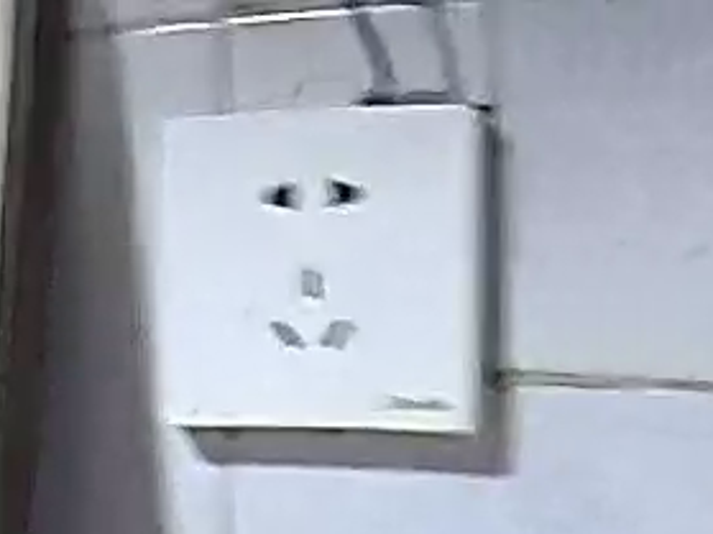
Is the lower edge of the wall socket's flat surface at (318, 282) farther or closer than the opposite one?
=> closer
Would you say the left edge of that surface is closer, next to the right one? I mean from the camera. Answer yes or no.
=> no
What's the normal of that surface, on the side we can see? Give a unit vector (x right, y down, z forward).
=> [-0.43, -0.18, -0.88]
